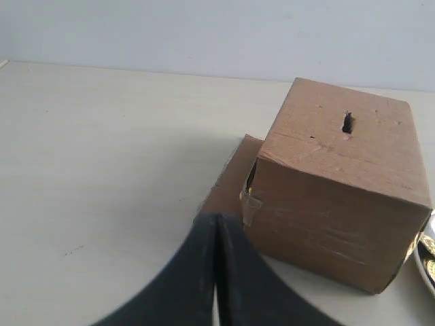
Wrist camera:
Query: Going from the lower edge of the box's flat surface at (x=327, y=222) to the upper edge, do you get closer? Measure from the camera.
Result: yes
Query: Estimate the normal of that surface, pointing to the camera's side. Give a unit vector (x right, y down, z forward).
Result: (-0.34, 0.49, -0.80)
